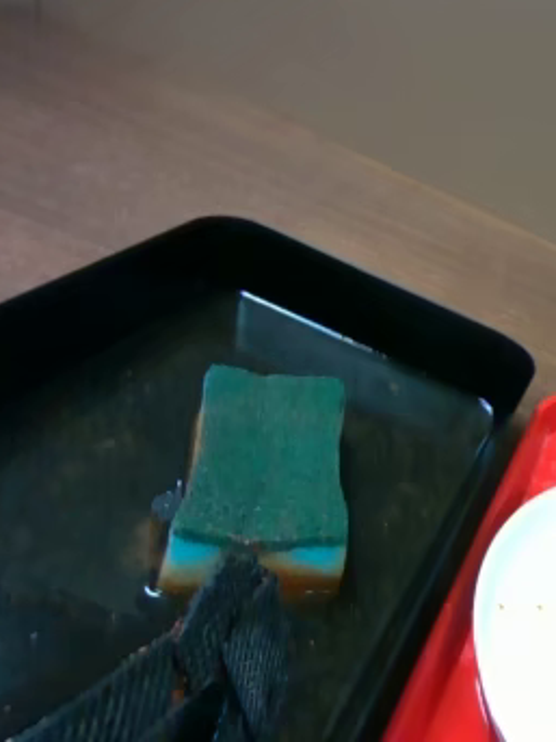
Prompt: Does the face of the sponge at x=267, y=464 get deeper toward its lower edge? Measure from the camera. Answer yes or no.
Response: no

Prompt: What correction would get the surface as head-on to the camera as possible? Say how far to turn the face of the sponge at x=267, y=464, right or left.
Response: turn it left by 5°

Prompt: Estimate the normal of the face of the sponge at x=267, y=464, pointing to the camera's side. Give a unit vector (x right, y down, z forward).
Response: (0.09, -0.75, -0.66)

